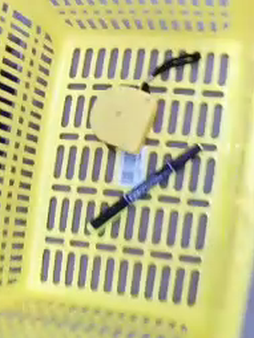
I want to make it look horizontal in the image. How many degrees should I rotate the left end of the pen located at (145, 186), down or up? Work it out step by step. Ends: left (90, 227); right (201, 146)
Result: Turn it 36° up.
